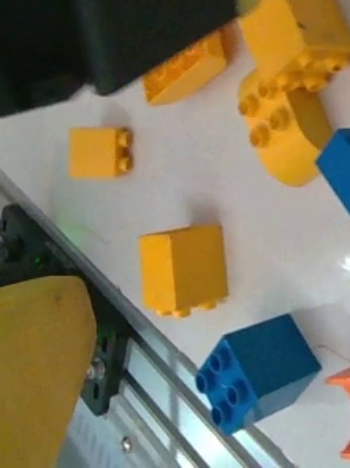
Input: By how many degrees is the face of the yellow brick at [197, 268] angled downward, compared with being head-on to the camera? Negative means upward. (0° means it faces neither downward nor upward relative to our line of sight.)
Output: 0
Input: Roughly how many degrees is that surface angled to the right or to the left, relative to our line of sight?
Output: right by 29°
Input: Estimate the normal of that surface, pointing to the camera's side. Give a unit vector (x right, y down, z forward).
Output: x=0.45, y=-0.04, z=-0.89
